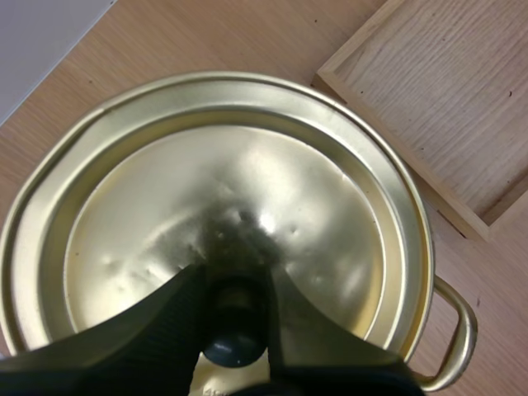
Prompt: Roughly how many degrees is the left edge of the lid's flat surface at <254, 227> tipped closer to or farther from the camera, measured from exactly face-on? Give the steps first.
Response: Normal (right, down, forward): (0.05, 0.15, -0.99)
Result: 1 degree closer

